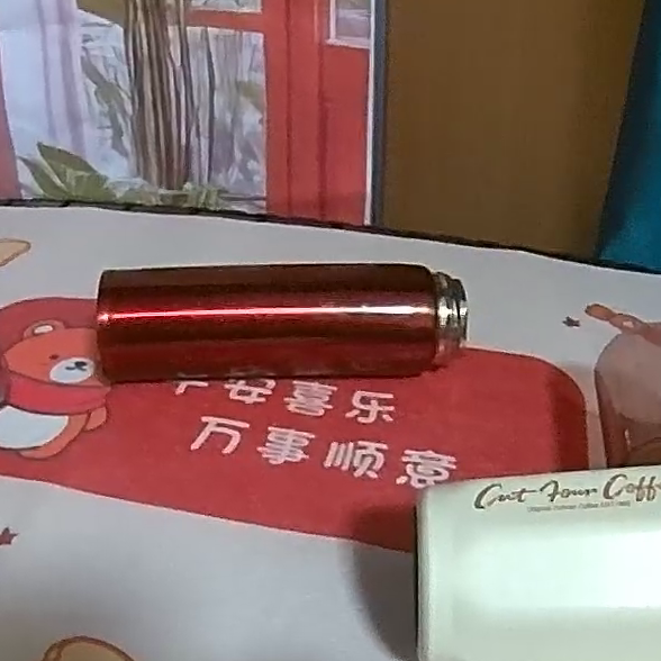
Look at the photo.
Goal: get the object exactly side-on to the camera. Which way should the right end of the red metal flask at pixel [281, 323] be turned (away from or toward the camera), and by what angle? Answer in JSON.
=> {"turn": "toward", "degrees": 1}
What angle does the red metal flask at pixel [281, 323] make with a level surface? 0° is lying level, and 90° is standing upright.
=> 0°.
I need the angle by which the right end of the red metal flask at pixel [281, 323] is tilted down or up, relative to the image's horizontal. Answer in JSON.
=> {"direction": "up", "degrees": 2}
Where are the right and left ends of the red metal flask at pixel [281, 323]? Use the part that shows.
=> [465, 320] and [96, 332]
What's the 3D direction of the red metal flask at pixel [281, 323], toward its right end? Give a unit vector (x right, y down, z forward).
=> [1.00, -0.03, 0.07]
